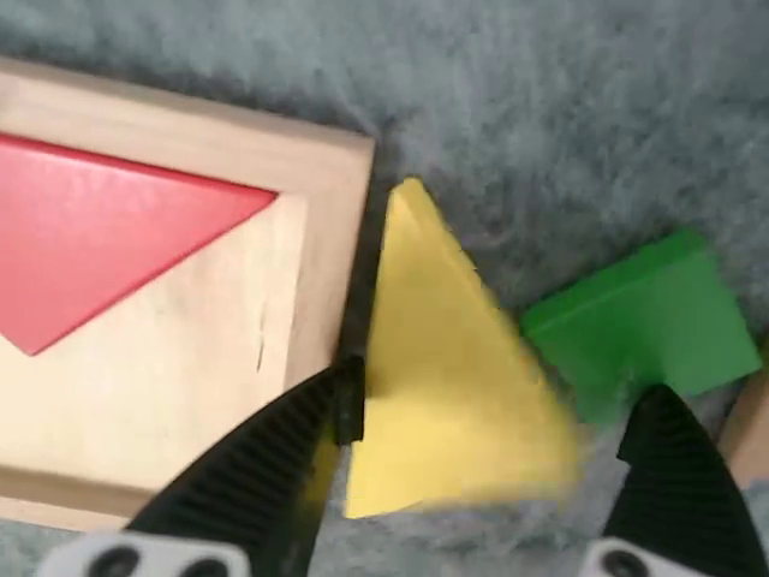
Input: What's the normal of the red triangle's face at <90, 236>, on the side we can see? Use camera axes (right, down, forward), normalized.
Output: x=-0.05, y=0.59, z=-0.80
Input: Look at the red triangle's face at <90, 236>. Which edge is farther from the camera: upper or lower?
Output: lower
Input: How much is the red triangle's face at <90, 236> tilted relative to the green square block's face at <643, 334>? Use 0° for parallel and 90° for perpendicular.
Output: 2°
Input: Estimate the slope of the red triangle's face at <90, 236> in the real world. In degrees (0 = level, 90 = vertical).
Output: 2°
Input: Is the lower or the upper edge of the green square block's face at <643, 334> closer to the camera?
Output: upper
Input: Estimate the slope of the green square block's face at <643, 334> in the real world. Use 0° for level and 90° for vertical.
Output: 3°
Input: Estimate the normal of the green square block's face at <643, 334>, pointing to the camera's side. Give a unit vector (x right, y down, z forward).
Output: x=-0.09, y=0.59, z=-0.80
